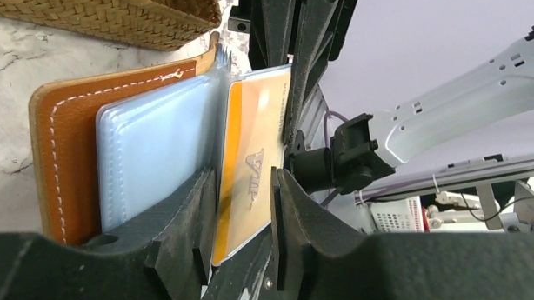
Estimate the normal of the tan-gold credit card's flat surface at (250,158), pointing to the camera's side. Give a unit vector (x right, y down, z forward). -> (0.87, 0.26, -0.41)
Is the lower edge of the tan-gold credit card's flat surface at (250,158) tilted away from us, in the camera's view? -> Yes.
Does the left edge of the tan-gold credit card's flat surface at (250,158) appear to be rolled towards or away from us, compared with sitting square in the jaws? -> Towards us.
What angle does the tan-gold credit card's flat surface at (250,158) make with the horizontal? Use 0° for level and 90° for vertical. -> 28 degrees.
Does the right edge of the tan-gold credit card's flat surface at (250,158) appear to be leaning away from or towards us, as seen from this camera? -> Away from us.
